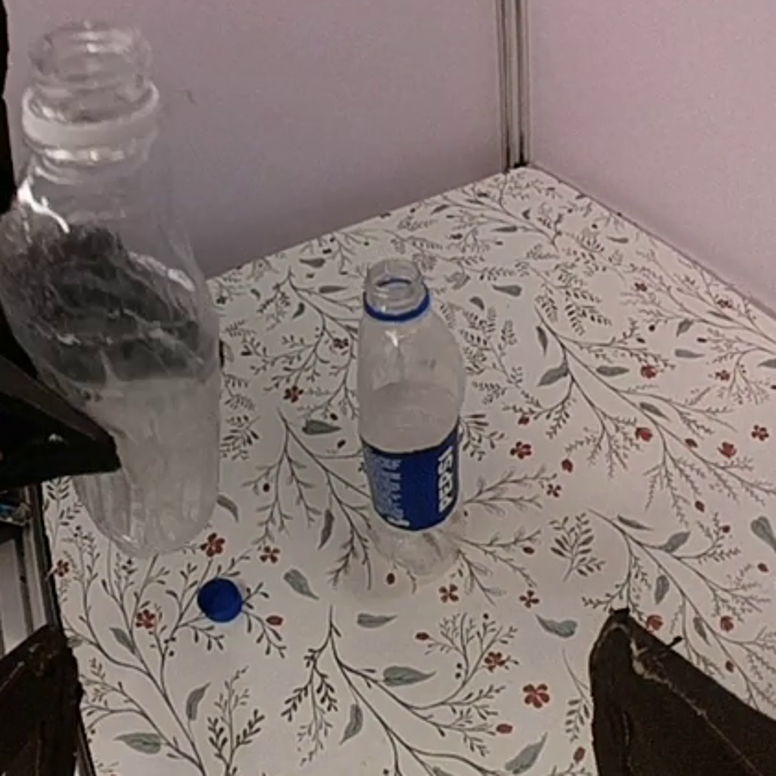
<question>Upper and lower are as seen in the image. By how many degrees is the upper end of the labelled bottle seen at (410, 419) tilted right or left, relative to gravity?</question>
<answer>1° right</answer>
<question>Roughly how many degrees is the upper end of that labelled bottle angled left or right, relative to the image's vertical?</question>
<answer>3° left</answer>
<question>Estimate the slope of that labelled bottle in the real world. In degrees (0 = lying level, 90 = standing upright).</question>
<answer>83°</answer>
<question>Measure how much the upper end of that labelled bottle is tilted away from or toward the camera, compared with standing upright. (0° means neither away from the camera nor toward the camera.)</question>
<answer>7° away</answer>
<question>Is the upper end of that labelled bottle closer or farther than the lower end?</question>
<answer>closer</answer>
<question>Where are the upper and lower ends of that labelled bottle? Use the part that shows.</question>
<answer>(401, 259) and (417, 580)</answer>
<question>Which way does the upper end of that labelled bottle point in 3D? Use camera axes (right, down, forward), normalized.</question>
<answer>[-0.06, -0.78, -0.62]</answer>
